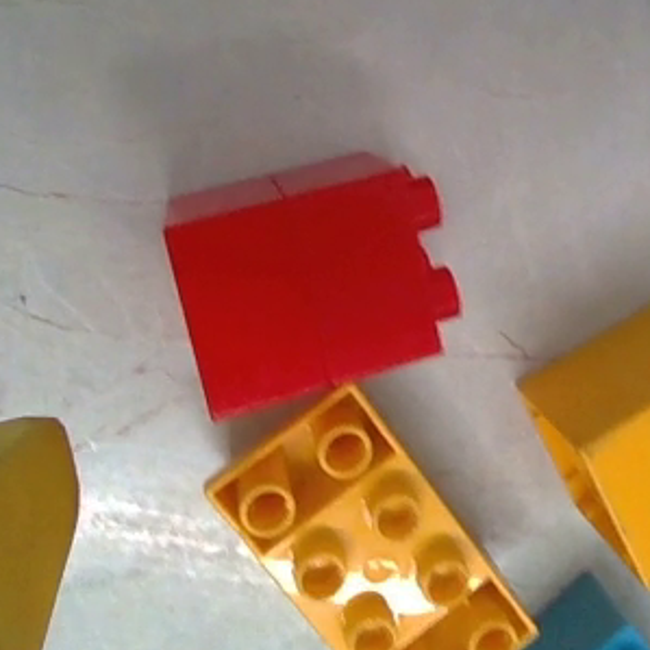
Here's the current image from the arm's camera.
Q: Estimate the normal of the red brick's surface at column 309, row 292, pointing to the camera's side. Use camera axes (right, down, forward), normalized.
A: [0.14, 0.27, -0.95]
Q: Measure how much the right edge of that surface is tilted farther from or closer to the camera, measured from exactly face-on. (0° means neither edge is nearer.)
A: farther from the camera by 7 degrees
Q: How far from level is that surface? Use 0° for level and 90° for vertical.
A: 1 degree
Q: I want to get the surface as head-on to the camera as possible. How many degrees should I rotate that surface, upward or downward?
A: turn it upward by 14 degrees
